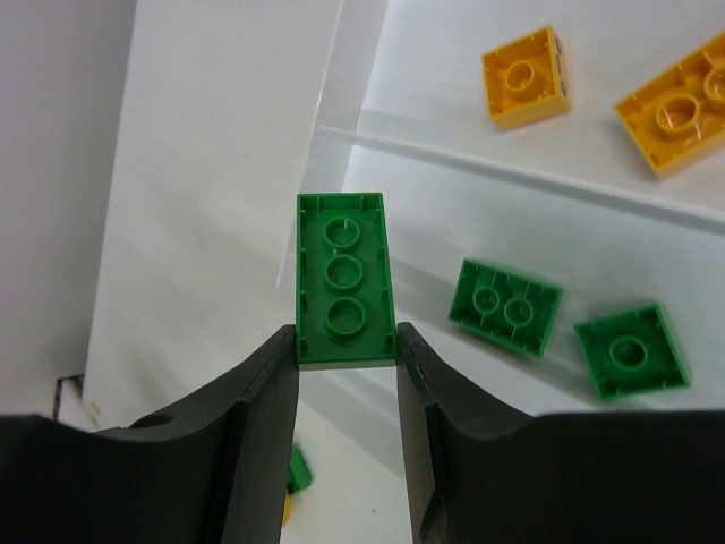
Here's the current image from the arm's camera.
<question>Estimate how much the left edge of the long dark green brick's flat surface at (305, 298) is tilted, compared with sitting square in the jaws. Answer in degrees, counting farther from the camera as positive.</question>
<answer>-4</answer>
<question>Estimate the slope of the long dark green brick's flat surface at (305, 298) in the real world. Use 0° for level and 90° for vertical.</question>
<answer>52 degrees.</answer>
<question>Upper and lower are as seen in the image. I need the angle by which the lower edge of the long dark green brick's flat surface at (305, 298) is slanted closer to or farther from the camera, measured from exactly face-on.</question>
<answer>Closer by 27 degrees.</answer>
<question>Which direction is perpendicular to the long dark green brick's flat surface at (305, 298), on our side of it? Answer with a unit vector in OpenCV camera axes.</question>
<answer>[0.05, -0.51, -0.86]</answer>
